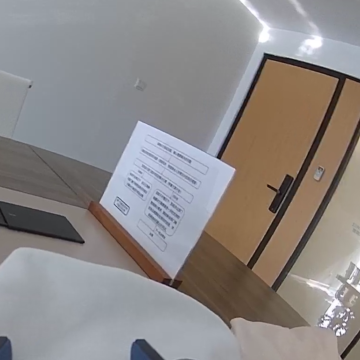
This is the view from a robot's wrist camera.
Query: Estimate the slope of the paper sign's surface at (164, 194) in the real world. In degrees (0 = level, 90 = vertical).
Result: 88°.
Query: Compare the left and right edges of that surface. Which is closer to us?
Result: Right.
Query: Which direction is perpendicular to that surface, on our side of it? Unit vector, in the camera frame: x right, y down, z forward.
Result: x=-0.63, y=-0.31, z=-0.71
